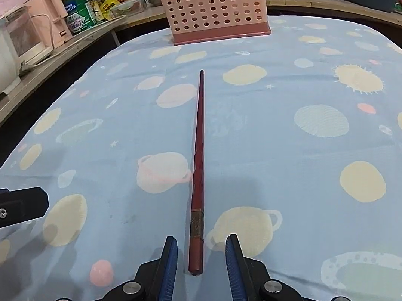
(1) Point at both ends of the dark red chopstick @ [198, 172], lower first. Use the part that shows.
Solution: [195, 275] and [202, 70]
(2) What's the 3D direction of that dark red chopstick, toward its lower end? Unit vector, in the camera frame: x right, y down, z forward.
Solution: x=-0.02, y=0.68, z=-0.73
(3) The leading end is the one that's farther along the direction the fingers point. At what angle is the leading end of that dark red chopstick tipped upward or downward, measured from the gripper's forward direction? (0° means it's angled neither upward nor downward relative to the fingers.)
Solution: 37° up
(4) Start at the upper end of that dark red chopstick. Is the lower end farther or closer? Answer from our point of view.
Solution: closer
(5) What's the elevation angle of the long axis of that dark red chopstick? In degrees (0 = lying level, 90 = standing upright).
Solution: 1°
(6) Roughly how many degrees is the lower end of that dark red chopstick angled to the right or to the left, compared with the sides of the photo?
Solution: 2° left
